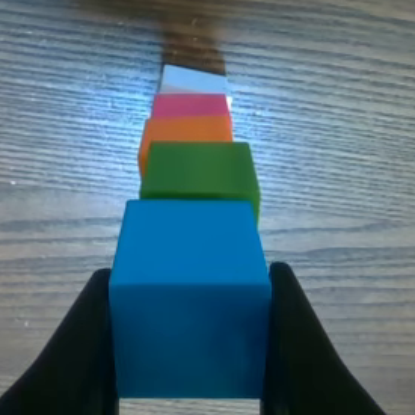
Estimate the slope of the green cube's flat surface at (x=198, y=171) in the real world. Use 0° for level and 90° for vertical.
82 degrees

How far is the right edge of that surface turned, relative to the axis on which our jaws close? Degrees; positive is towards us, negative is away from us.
2

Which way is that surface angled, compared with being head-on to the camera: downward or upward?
up

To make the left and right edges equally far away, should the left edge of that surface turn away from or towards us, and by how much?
turn it away from us by 1 degree

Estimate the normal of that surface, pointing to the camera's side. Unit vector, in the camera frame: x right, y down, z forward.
(0.02, -0.78, -0.62)

